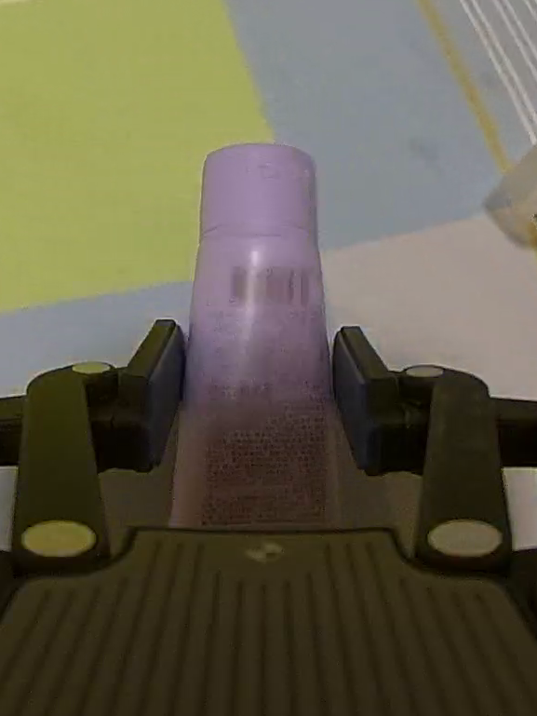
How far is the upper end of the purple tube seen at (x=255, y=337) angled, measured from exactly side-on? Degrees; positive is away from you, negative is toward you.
20

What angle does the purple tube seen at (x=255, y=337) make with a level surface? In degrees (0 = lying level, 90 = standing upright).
8 degrees

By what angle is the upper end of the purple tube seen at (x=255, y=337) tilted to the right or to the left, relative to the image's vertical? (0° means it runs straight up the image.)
2 degrees to the right

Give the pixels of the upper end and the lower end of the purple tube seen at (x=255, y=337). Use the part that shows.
(x=262, y=143) and (x=249, y=529)

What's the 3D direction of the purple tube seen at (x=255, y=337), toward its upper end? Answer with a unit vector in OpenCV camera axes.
x=0.02, y=-0.96, z=0.29

